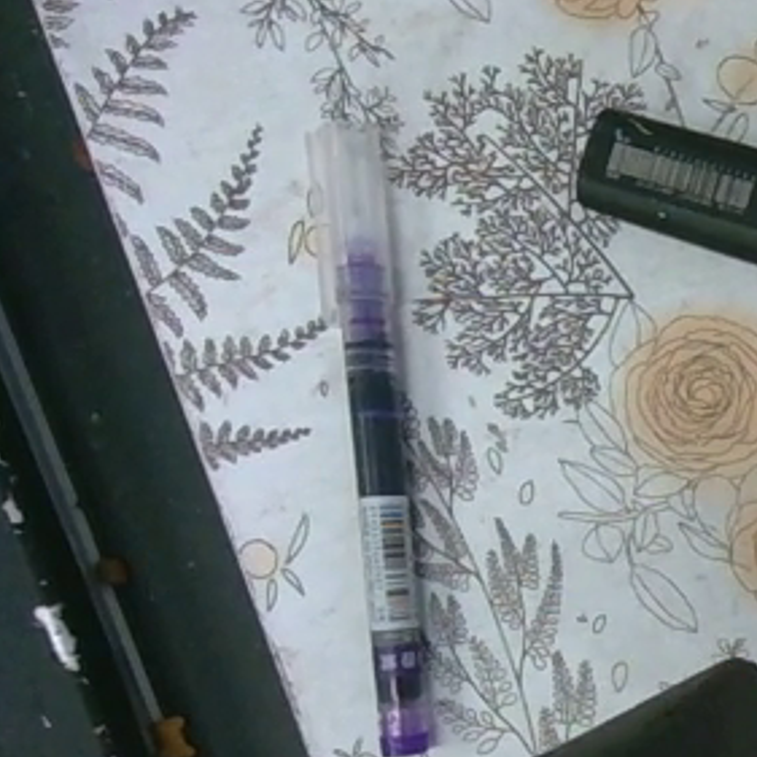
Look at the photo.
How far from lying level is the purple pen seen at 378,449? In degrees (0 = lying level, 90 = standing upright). 1 degree
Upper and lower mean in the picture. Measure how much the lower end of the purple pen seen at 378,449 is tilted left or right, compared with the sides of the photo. right by 6 degrees
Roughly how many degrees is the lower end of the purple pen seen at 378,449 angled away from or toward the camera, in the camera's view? toward the camera by 6 degrees
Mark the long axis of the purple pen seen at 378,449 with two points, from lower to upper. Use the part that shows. 411,755 and 344,126
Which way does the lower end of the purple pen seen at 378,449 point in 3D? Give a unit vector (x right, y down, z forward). x=0.06, y=0.99, z=-0.16
